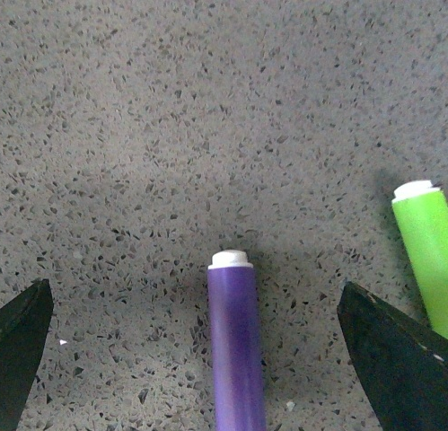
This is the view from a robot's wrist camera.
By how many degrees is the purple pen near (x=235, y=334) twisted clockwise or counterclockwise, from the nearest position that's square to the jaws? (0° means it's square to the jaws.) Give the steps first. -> Ends: upper (x=227, y=250); lower (x=243, y=430)
Axis, lower to upper (right, down, forward): [-0.09, -0.98, 0.17]
Fingers: [-0.15, -0.49, 0.86]
Result: 6 deg counterclockwise
